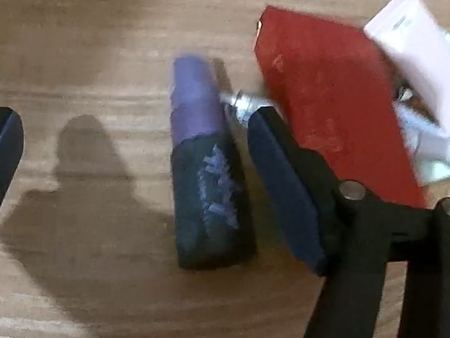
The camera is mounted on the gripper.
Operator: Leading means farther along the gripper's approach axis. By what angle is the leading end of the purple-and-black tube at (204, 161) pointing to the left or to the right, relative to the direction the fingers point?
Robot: 0°
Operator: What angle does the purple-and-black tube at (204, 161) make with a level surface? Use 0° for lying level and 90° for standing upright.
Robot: 8°
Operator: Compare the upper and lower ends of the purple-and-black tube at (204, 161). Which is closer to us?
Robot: lower
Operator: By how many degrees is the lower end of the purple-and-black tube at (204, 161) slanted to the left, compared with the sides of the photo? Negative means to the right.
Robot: -7
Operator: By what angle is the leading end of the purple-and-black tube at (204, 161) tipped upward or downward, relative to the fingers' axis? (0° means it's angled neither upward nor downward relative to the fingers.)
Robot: up by 23°
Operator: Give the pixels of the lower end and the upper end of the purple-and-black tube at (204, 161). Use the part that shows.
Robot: (215, 269) and (189, 53)
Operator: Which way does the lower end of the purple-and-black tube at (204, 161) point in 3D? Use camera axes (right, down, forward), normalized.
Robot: [0.15, 0.88, -0.46]
